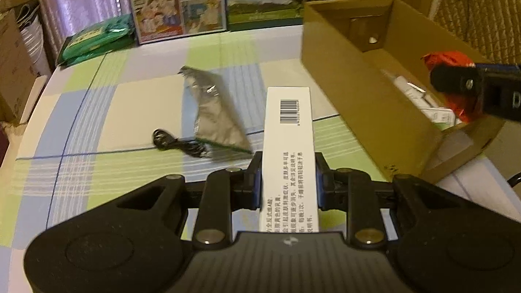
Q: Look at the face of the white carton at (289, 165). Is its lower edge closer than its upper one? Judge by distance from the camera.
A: Yep
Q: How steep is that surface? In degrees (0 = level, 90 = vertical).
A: 6 degrees
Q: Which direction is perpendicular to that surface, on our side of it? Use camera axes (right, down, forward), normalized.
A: x=-0.08, y=-0.55, z=-0.83
